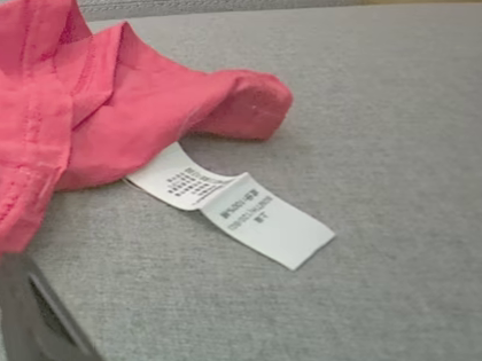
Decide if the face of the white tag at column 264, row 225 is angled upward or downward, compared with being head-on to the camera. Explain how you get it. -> Normal (right, down, forward): [0.25, -0.75, -0.61]
Result: Upward
